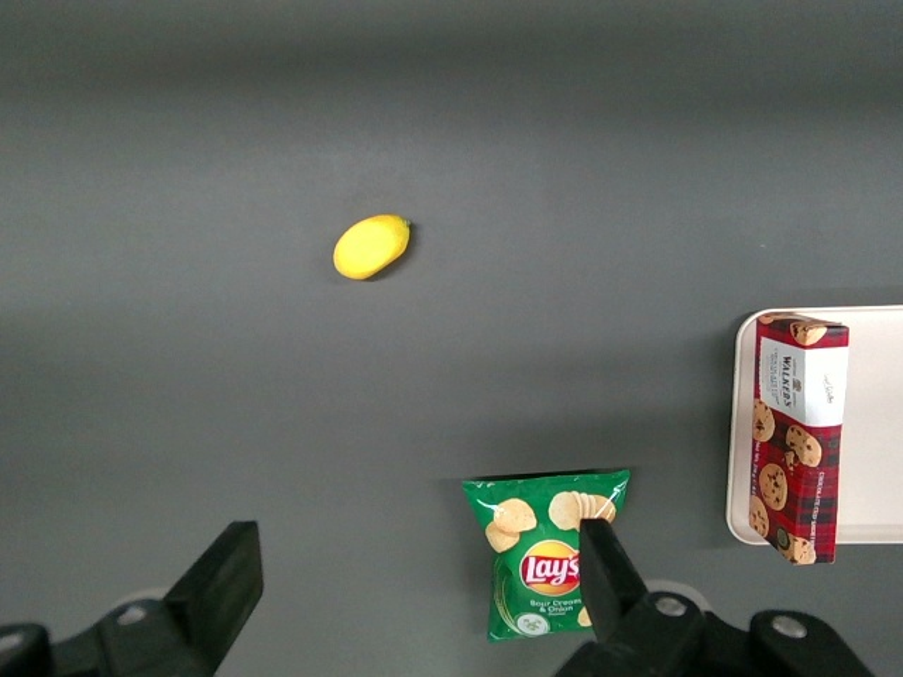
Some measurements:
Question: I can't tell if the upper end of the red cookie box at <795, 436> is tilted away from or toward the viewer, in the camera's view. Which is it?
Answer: toward the viewer

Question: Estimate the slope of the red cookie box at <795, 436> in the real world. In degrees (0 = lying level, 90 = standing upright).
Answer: 3 degrees

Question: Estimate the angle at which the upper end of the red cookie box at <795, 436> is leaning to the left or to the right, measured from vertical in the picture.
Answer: to the right by 3 degrees

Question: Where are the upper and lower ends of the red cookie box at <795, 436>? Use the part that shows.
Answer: <802, 315> and <789, 562>

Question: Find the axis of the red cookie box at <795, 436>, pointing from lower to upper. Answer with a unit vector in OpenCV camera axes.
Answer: [-0.03, -0.99, -0.12]

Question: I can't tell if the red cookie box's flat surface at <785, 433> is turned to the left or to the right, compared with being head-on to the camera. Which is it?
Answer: to the left

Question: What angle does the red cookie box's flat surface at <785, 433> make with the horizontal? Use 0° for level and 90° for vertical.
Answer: 89 degrees

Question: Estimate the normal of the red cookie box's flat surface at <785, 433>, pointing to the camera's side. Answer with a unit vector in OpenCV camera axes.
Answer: [-1.00, 0.04, 0.03]

